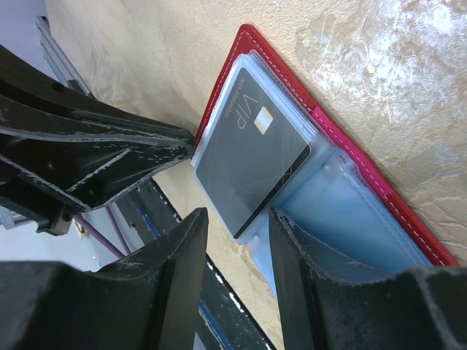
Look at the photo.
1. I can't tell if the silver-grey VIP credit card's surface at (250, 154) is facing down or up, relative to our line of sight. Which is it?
Down
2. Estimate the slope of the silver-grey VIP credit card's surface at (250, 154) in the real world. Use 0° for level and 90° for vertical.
2°
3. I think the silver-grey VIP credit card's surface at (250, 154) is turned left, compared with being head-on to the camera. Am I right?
Yes
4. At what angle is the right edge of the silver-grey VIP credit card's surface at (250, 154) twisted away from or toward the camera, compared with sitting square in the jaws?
51° toward
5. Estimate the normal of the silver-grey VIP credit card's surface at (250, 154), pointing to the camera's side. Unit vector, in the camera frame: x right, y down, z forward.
[-0.79, 0.23, -0.57]
